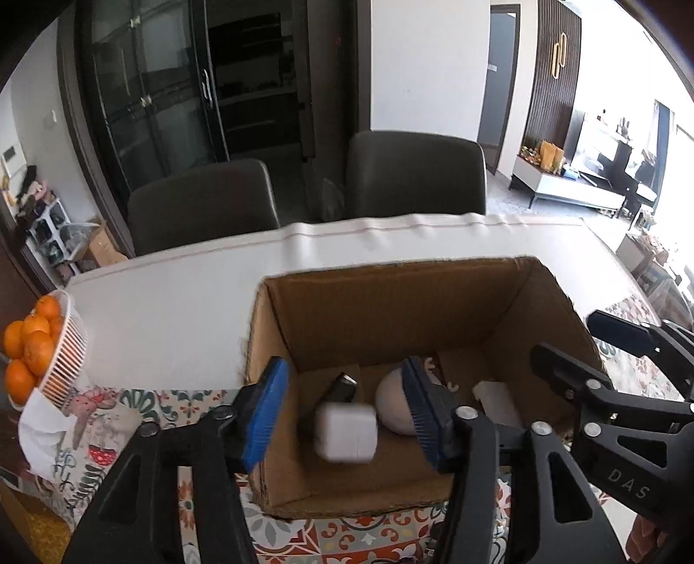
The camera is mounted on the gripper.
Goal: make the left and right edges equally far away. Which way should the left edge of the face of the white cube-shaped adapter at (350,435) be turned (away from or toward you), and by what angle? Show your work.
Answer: Normal (right, down, forward): [0.07, -0.54, -0.84]
Result: Turn it away from me by 5 deg.
